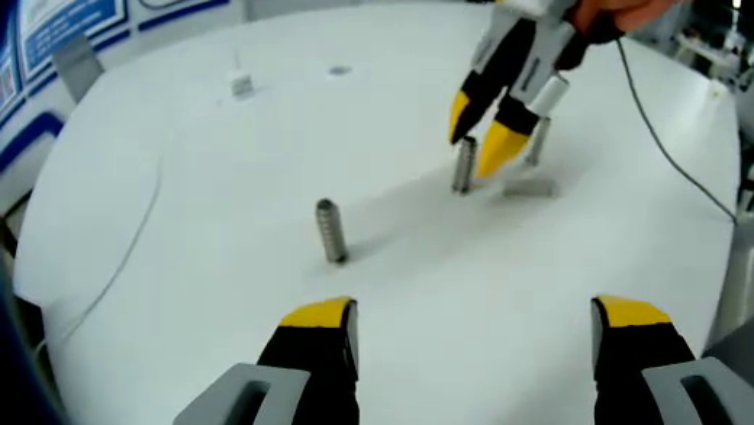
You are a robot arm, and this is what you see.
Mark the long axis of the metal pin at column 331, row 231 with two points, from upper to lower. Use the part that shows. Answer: column 324, row 199 and column 338, row 264
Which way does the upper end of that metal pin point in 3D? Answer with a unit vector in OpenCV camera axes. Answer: (-0.03, -0.69, -0.73)
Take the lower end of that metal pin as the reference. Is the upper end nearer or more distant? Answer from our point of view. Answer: nearer
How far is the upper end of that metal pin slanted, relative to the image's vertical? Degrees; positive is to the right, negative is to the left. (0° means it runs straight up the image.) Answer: -13
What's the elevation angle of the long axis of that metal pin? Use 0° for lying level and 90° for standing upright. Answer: 88°
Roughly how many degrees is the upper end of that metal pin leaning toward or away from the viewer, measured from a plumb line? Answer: 1° away
